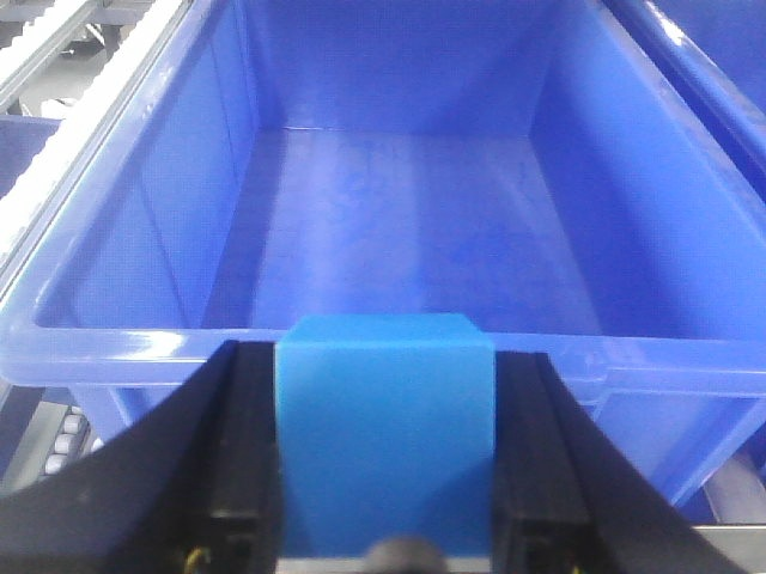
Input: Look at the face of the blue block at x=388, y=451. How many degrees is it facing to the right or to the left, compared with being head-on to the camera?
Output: to the right by 2 deg
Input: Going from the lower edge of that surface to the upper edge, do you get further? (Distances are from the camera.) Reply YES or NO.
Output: NO
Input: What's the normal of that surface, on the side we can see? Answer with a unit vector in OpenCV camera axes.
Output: [0.02, 0.31, -0.95]
